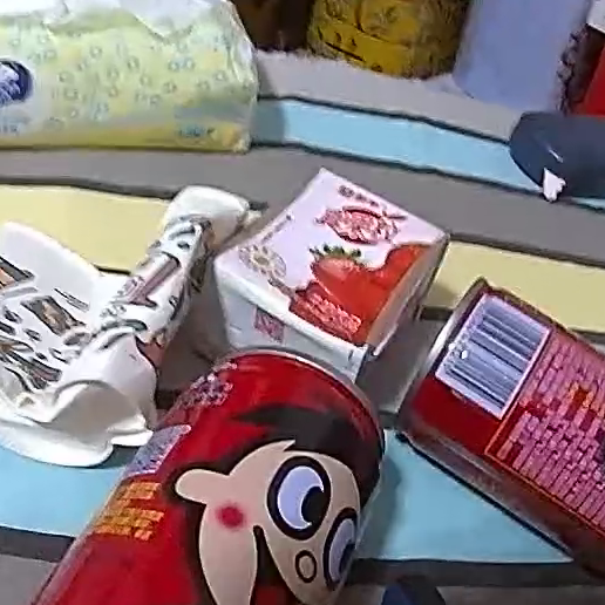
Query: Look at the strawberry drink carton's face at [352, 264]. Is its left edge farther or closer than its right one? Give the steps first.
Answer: Normal (right, down, forward): x=0.19, y=-0.68, z=-0.71
Result: Closer
